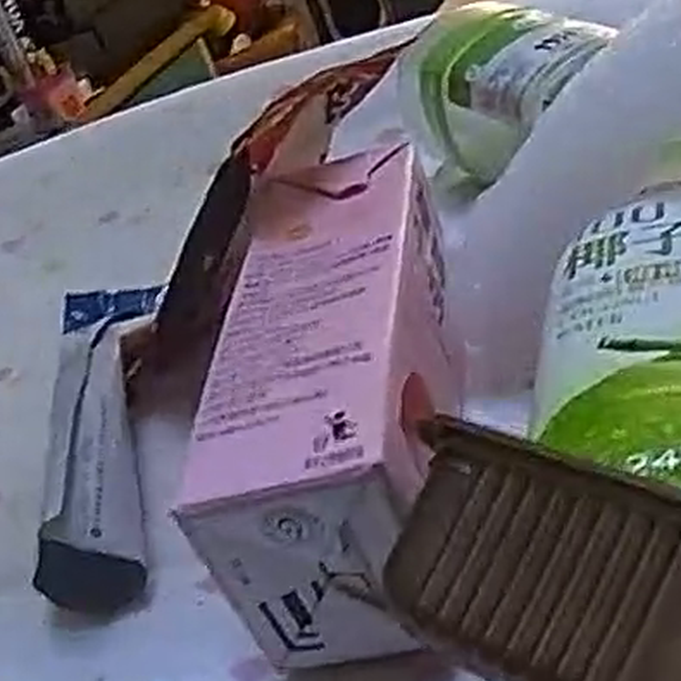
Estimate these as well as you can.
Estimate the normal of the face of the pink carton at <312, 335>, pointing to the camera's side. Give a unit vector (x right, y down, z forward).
[-0.33, -0.77, -0.54]

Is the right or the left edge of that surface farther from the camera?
Left

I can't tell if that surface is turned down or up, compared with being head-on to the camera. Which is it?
Up

